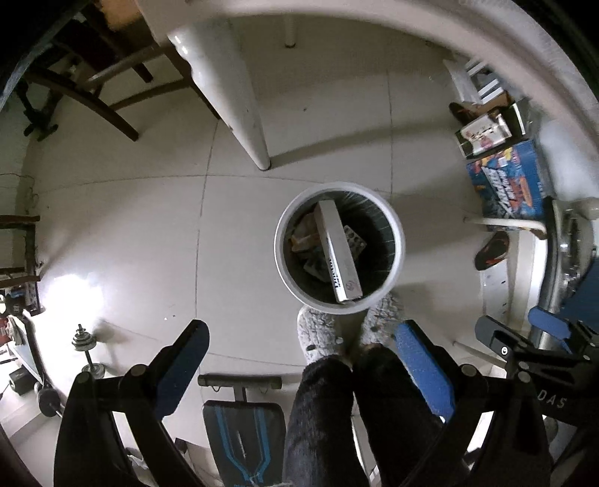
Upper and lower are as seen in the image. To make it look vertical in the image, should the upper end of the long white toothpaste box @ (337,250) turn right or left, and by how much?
Turn it right by 16 deg.
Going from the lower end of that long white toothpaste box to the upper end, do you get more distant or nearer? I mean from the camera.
More distant.
